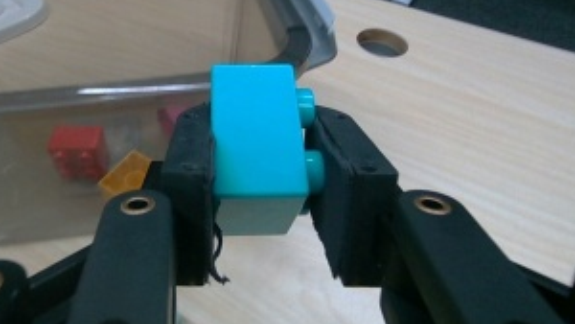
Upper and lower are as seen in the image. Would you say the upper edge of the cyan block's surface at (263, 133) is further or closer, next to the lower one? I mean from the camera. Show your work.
Normal (right, down, forward): (0.11, -0.47, -0.87)
Result: further
